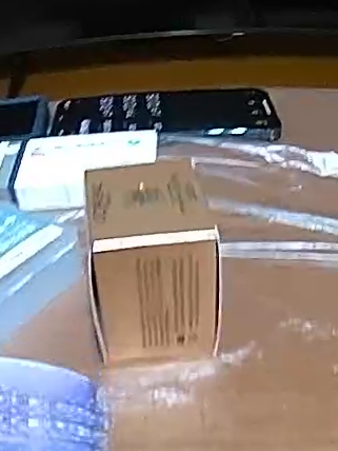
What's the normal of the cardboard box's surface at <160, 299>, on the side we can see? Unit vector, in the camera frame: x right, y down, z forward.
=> [0.13, 0.55, -0.83]
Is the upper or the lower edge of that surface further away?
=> lower
